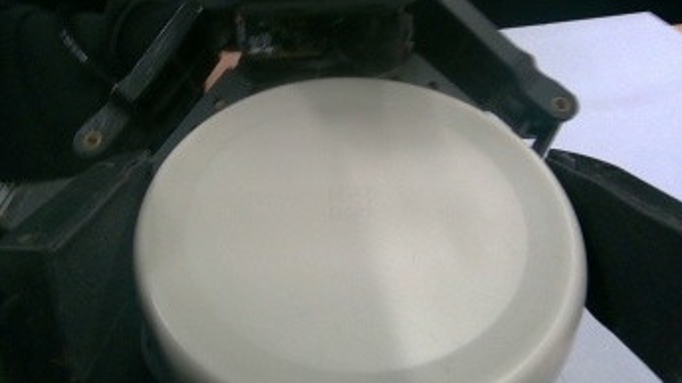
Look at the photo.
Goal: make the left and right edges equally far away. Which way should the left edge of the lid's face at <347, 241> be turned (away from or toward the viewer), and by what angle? Turn it 3 deg away from the viewer.
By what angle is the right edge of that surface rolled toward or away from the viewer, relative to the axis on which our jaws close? 2 deg toward.
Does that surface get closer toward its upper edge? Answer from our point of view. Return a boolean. False
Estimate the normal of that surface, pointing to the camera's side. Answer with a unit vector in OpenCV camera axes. [0.04, -0.57, -0.82]
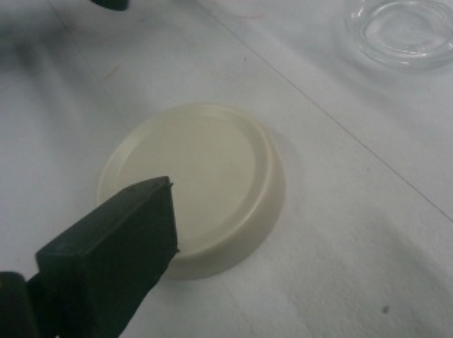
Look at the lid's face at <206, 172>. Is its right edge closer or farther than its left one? Closer.
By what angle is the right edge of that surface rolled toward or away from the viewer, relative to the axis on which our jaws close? 6 deg toward.
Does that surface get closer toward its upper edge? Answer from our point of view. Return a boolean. False
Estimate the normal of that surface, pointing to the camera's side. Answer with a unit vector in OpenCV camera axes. [-0.29, -0.51, -0.81]
